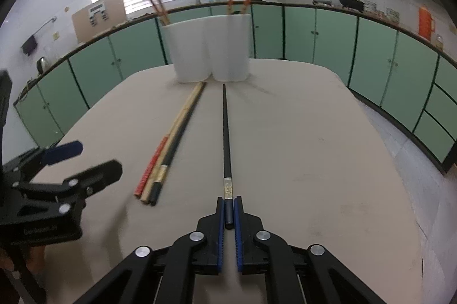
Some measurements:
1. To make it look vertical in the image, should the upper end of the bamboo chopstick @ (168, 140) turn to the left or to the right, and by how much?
turn it left by 25°
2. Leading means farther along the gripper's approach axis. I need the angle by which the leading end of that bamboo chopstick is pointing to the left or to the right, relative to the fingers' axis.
right by 6°
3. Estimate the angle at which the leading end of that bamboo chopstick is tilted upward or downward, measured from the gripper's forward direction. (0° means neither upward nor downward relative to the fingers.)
up by 32°
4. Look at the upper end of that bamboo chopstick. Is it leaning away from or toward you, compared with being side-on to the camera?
away
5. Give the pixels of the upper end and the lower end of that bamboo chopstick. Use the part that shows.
(199, 82) and (142, 202)
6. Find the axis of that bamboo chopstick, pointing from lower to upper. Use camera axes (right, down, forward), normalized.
[0.08, -0.70, 0.71]
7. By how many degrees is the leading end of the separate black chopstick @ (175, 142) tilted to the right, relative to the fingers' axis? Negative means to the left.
6
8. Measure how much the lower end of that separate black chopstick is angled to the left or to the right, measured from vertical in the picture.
left by 24°
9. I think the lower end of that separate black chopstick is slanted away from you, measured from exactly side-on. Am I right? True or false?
false
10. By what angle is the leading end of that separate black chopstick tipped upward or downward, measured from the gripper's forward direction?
up by 31°
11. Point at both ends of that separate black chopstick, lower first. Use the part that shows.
(150, 204) and (205, 82)
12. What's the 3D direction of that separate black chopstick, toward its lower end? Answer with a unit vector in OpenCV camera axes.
[-0.09, 0.70, -0.71]
